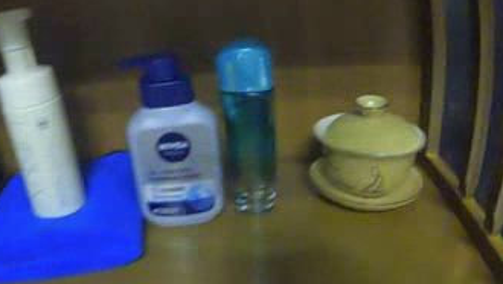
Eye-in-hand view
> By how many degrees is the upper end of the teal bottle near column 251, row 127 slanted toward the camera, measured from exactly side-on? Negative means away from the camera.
26
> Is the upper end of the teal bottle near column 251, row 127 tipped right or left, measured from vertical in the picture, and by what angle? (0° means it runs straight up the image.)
5° left
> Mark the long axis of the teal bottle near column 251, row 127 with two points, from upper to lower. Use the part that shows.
column 240, row 40 and column 256, row 214
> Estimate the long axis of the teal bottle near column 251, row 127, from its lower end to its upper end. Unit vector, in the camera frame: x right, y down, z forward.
(-0.05, -0.89, -0.45)
